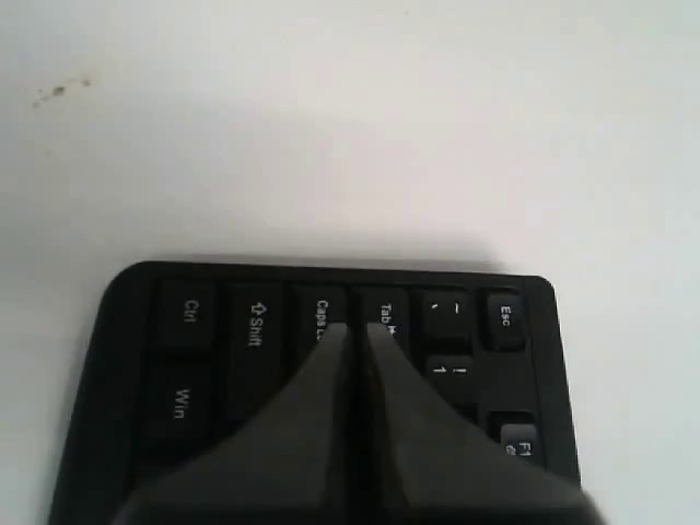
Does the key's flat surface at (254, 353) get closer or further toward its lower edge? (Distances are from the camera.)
Closer
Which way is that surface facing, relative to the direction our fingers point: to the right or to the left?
Right
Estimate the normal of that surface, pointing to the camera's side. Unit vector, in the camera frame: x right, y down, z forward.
[0.17, -0.31, -0.94]
